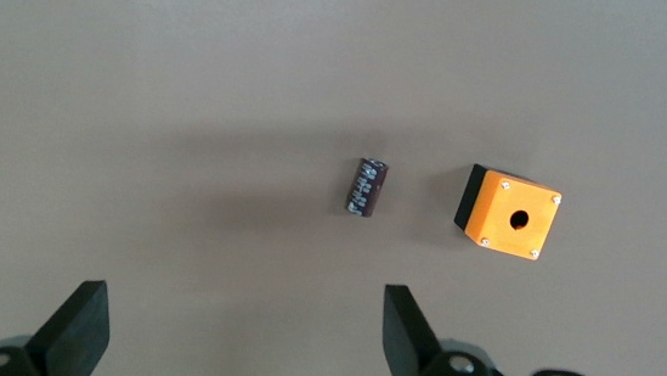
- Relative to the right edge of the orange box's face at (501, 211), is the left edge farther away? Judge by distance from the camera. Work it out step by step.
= Normal (right, down, forward): [0.14, 0.28, -0.95]
Result: nope
